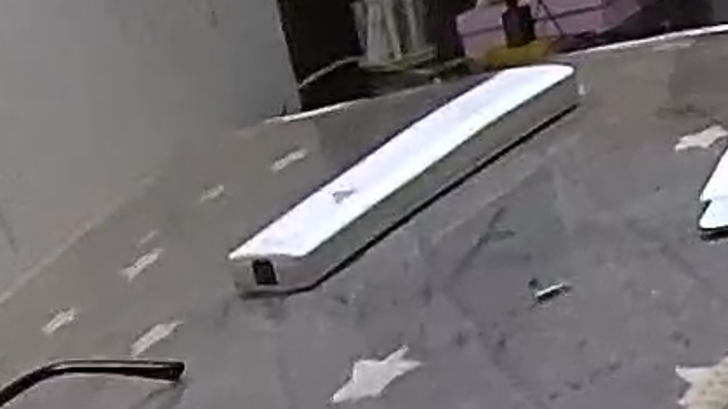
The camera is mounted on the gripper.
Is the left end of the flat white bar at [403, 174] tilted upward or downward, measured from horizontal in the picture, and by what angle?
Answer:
34° downward.
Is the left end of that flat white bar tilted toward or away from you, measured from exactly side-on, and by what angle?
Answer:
38° toward me.
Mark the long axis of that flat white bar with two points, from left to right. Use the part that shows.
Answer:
[240, 291] and [574, 68]
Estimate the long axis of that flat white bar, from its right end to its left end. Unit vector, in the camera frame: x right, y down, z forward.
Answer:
[-0.70, 0.42, -0.57]
